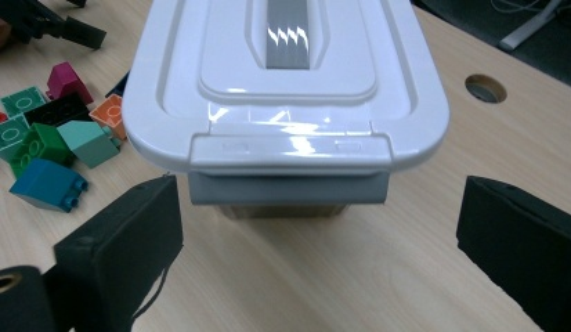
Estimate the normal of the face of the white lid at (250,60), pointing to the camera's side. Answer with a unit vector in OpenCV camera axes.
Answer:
[0.04, -0.53, -0.85]
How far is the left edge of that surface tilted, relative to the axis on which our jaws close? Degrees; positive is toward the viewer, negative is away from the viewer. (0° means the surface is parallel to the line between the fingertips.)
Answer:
3
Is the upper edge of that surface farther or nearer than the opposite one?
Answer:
farther
